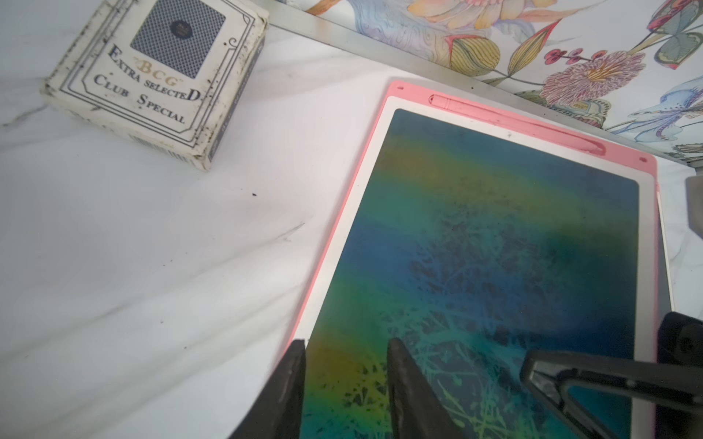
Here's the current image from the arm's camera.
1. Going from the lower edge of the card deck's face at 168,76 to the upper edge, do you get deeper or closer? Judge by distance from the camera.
deeper
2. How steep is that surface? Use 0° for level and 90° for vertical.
1 degree
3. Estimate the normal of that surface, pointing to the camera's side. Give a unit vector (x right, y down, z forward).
x=0.39, y=-0.10, z=-0.92
